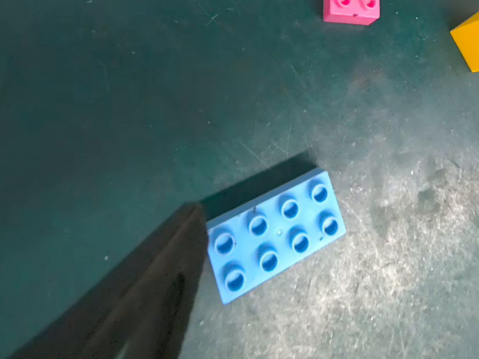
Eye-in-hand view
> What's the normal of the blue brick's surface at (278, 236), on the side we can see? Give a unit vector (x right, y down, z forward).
[0.02, 0.08, -1.00]
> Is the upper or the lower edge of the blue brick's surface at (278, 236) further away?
Lower
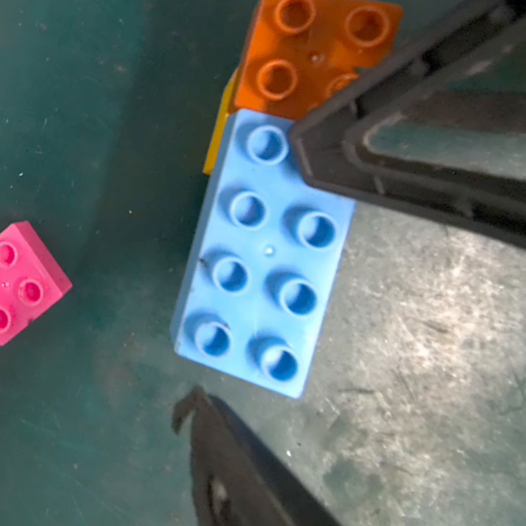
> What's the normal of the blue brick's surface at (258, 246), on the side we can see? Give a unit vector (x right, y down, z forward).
[0.19, 0.19, -0.96]
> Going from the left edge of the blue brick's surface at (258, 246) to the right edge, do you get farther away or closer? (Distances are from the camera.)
Farther away
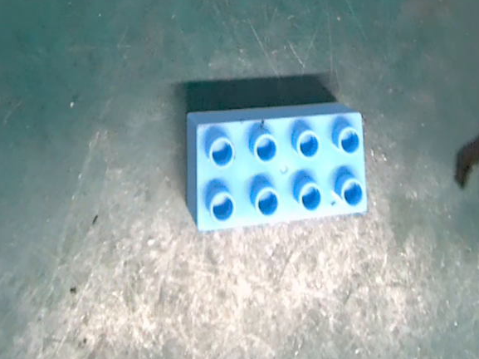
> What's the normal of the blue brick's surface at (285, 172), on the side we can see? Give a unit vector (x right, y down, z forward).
[0.27, 0.24, -0.93]
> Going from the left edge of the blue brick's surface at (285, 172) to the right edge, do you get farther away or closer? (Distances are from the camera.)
Farther away
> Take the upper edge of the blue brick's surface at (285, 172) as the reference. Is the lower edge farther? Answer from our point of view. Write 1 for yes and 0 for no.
1
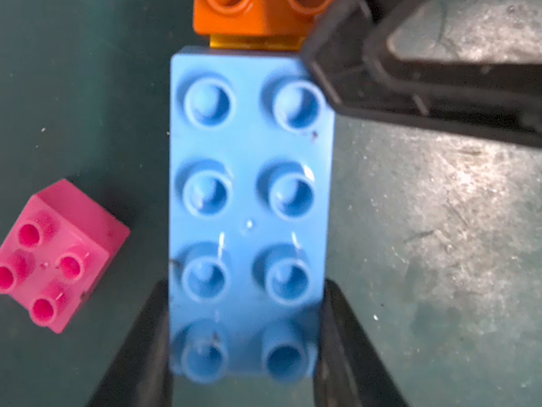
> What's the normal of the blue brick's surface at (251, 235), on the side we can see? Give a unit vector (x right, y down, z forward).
[0.07, 0.34, -0.94]
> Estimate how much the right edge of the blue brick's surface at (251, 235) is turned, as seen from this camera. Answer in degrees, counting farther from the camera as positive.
1
